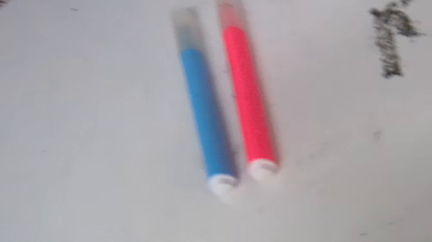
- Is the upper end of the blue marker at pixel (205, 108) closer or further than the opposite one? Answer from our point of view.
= Further.
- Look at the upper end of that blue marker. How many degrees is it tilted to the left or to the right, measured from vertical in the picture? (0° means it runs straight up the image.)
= 14 degrees left.
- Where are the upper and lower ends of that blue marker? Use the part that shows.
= (181, 9) and (226, 195)
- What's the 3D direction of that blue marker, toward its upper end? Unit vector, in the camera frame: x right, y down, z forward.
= x=-0.17, y=-0.70, z=0.69
